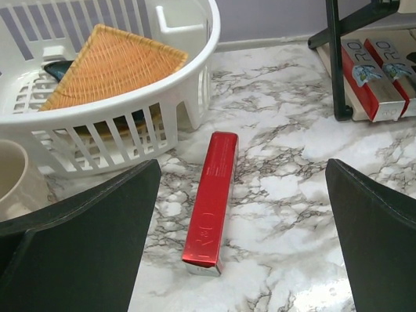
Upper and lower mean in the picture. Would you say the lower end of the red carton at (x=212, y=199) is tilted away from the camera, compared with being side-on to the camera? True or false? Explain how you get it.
Ends: lower (x=197, y=274); upper (x=226, y=131)
Axis, upper to lower (right, down, forward): [-0.19, 0.82, -0.54]
Result: False.
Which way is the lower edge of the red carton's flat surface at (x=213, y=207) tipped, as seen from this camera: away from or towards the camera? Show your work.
Normal (right, down, forward): [-0.07, -0.56, -0.83]
Result: Towards the camera.
